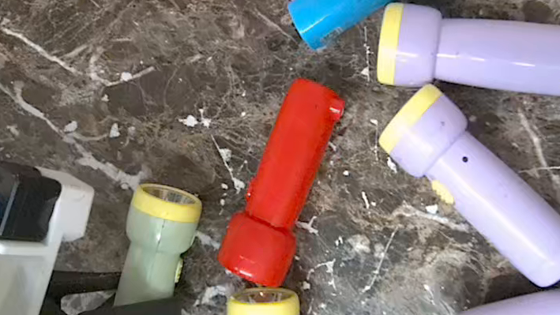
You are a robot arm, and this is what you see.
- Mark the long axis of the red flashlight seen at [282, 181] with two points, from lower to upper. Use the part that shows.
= [246, 281] and [317, 83]
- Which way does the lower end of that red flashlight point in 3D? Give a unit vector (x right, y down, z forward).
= (-0.36, 0.93, -0.04)
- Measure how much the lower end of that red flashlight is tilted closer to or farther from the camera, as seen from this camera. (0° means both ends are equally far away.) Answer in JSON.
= {"direction": "none", "degrees": 0}
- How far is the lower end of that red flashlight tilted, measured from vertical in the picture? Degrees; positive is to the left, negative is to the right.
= 20
